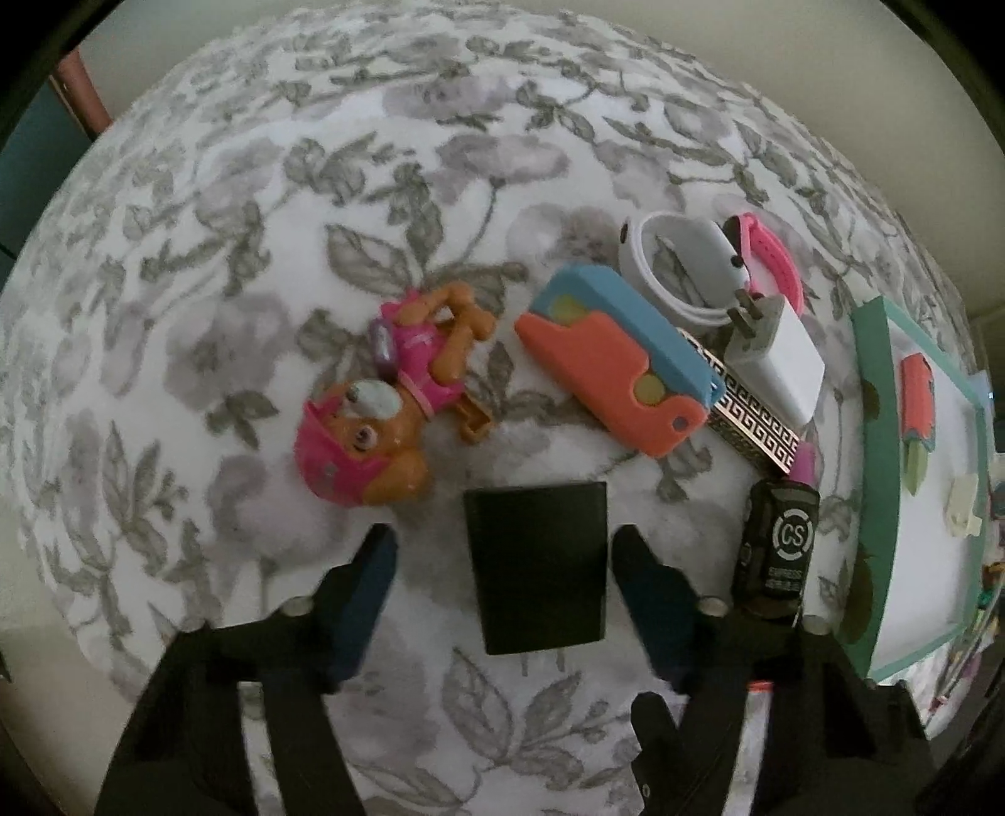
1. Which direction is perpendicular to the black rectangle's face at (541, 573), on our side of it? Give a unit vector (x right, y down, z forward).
x=0.05, y=-0.16, z=-0.99
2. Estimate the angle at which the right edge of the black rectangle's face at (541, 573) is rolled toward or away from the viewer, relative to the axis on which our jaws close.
away by 2°
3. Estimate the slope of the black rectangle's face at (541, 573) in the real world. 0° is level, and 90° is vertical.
4°
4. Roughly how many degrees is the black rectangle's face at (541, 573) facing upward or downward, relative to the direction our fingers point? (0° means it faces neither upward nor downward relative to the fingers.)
up by 21°
